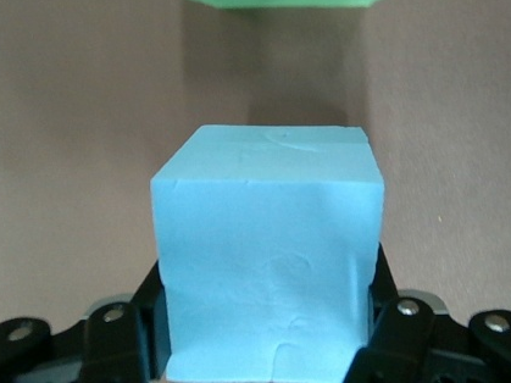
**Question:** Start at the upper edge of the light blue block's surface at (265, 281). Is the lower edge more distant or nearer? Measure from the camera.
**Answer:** more distant

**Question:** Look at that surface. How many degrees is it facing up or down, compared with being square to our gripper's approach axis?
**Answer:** down by 3 degrees

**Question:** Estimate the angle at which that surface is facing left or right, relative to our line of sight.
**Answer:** left by 7 degrees

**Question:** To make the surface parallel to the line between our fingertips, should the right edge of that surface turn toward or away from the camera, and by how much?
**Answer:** turn it away from the camera by 2 degrees

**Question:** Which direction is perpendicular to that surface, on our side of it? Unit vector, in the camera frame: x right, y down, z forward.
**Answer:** [-0.12, 0.37, -0.92]

